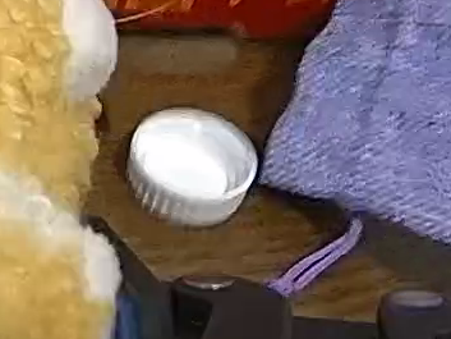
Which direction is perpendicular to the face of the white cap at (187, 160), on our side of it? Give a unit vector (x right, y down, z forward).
[0.25, -0.66, -0.71]

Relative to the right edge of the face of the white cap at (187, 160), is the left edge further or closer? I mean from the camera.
closer

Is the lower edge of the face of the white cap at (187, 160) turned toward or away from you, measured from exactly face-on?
toward me

